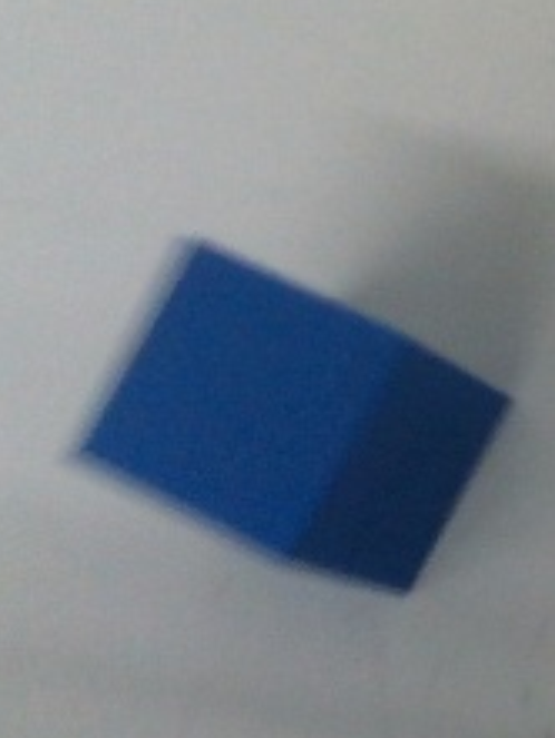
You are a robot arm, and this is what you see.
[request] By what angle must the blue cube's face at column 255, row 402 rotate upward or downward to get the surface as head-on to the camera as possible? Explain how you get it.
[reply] Normal (right, down, forward): x=-0.42, y=-0.21, z=-0.88
Result: turn it 12° downward
